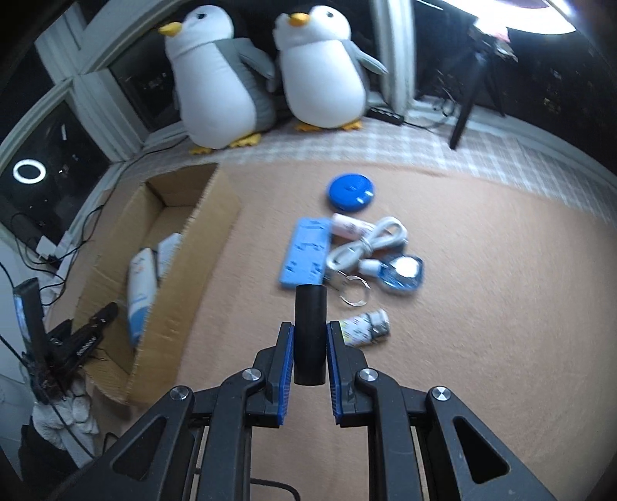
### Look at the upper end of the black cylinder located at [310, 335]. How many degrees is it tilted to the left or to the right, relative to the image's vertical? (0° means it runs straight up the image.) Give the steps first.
Ends: upper [313, 284]; lower [308, 385]
Result: 3° right

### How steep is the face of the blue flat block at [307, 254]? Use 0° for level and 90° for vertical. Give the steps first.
Normal (right, down, forward): (-0.23, -0.56, -0.79)
Up: (-0.20, -0.51, -0.84)
Result: 4°

